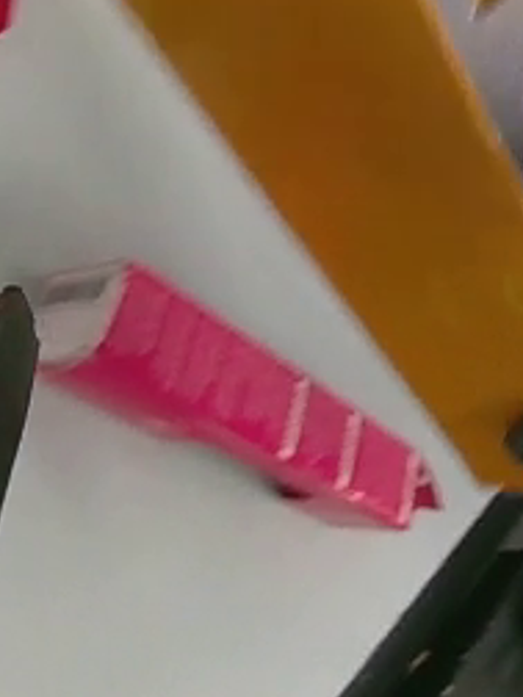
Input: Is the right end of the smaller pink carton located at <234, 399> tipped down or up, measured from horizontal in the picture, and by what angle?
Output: 30° down
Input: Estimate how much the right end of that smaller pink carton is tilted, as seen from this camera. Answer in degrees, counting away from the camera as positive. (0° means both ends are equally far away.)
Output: 41
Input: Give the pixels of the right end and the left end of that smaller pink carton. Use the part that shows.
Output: <434, 514> and <34, 283>
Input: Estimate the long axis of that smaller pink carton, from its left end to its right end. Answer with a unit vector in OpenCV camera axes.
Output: (0.66, 0.42, 0.62)
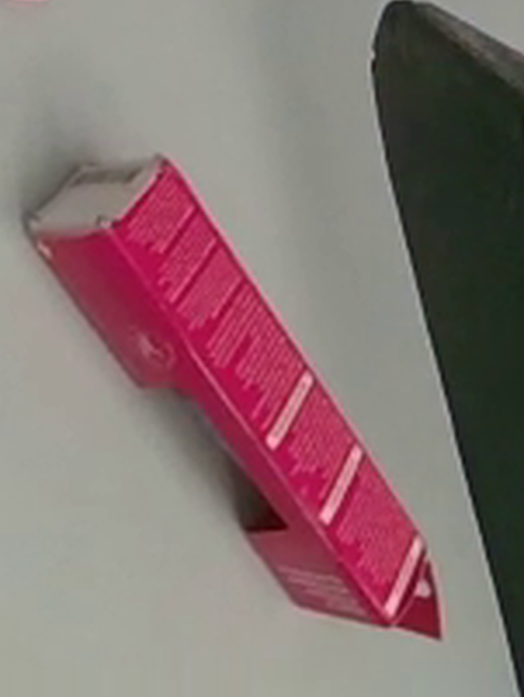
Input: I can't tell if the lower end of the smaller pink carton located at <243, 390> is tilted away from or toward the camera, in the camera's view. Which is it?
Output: Away from the camera
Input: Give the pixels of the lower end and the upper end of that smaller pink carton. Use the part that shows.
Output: <424, 647> and <86, 167>
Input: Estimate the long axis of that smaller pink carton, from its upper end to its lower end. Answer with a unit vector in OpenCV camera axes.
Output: (0.49, 0.70, 0.51)
